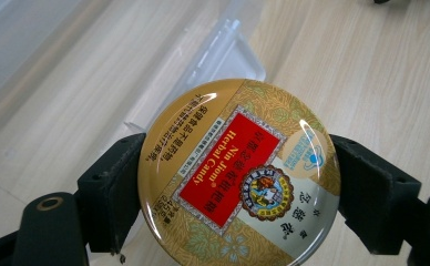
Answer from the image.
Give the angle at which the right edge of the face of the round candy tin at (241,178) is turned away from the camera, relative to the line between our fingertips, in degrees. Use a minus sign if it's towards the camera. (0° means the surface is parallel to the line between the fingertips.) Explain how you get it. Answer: Normal (right, down, forward): (0.01, -0.19, -0.98)
Line between the fingertips: (1.00, 0.00, 0.01)
Result: 0
